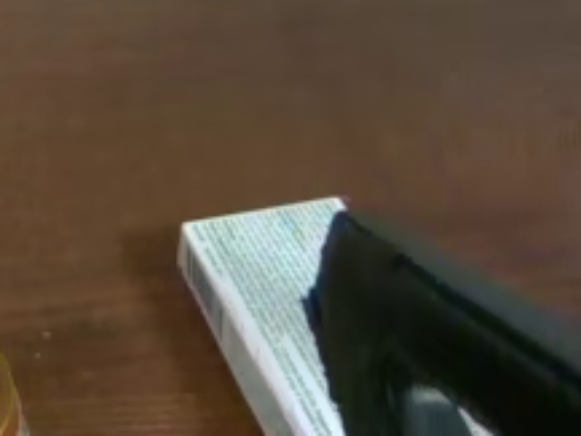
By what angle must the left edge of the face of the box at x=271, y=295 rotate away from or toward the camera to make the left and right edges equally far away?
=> Turn it 7° away from the camera.
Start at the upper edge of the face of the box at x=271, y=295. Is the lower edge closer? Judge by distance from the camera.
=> Yes.
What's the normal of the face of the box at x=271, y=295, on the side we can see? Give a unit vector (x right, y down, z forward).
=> x=0.09, y=-0.70, z=-0.71
